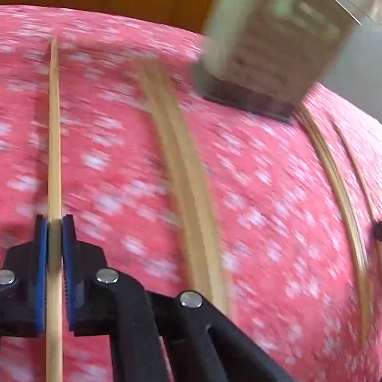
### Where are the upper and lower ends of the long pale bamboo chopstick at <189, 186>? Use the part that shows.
<144, 56> and <213, 321>

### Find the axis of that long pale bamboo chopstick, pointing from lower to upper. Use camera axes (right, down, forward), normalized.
(-0.24, -0.85, 0.46)

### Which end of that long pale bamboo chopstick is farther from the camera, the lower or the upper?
Upper

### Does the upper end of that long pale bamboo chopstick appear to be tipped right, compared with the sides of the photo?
No

